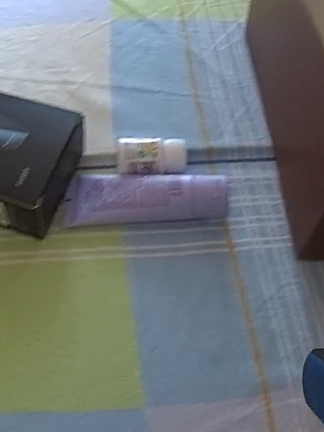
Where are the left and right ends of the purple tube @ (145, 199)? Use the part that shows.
(63, 201) and (227, 197)
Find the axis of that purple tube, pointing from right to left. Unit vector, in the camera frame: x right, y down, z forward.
[-0.99, 0.02, 0.14]
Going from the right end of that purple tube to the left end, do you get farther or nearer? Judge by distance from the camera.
Farther.
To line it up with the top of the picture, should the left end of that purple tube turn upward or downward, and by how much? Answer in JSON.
{"turn": "up", "degrees": 1}
